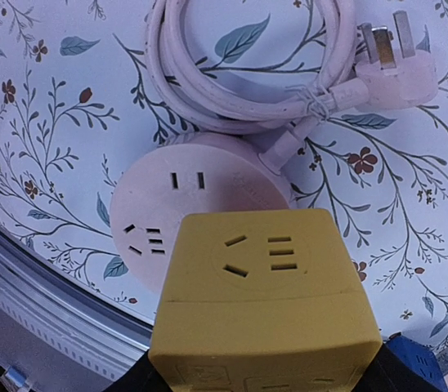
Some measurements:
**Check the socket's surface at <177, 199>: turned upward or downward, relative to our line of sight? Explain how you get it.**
Normal (right, down, forward): (-0.17, 0.35, -0.92)
Result: downward

